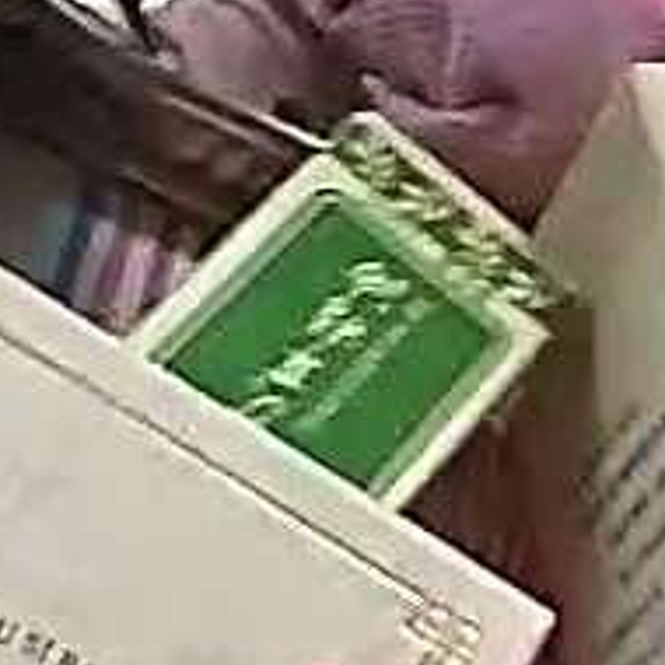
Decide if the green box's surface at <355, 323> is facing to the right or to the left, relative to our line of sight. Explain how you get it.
Normal (right, down, forward): (0.30, -0.53, -0.79)
Result: Right

